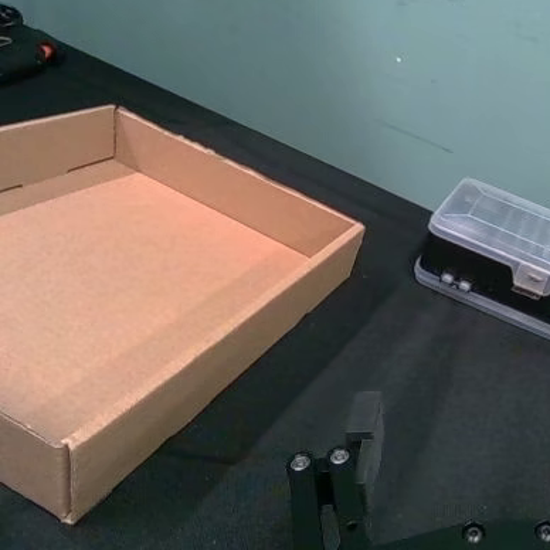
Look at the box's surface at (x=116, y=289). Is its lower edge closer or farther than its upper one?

Closer.

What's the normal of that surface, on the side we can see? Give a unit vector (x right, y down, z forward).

x=0.15, y=-0.79, z=-0.60

